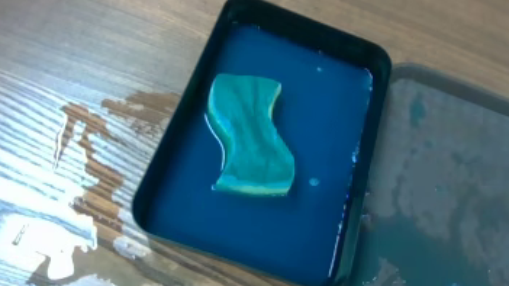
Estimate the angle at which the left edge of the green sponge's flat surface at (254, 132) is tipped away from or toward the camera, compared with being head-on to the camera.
Toward the camera by 7°
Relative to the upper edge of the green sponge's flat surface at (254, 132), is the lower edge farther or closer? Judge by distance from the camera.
Closer
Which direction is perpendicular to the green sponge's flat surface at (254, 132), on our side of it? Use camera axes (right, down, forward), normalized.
x=0.11, y=-0.41, z=-0.90
